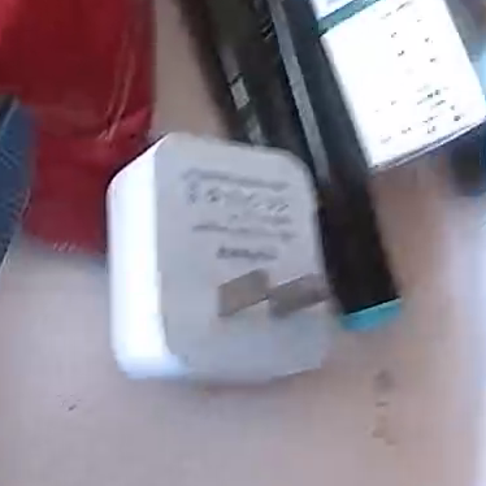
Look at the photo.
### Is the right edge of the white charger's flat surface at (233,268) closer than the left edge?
No

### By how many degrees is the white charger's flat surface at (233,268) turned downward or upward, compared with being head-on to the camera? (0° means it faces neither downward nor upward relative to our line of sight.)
17° up

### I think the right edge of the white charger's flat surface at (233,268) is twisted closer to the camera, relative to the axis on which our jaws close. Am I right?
No

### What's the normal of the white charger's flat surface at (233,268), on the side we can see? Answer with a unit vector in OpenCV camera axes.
(0.57, -0.27, -0.77)

